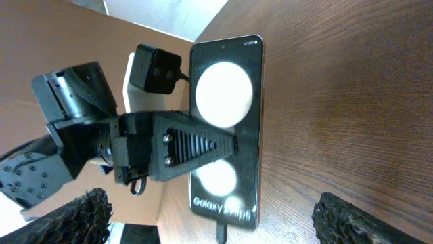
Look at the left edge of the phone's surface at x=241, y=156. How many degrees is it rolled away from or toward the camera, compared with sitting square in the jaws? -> away from the camera by 33 degrees
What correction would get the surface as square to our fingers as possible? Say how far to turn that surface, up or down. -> turn it down by 24 degrees
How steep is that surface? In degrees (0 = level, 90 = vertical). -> 39 degrees
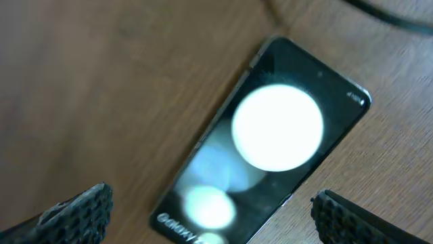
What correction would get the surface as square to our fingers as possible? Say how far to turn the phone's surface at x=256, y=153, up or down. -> turn it down by 13 degrees
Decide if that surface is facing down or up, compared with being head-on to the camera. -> down
